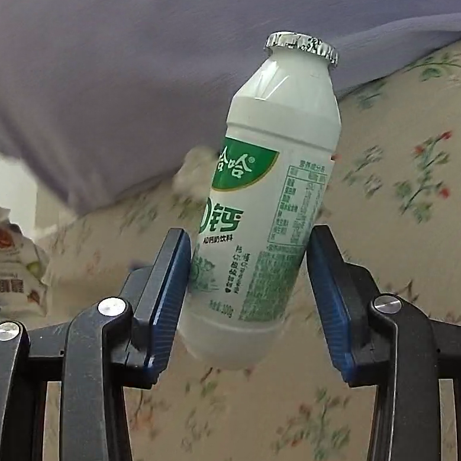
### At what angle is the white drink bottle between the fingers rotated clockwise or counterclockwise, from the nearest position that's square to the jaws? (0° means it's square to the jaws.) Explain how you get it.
Ends: upper (302, 34); lower (219, 368)
Axis, lower to upper (right, down, forward): [0.22, -0.94, -0.28]
Fingers: [0.05, -0.47, 0.88]
Result: 13 deg clockwise

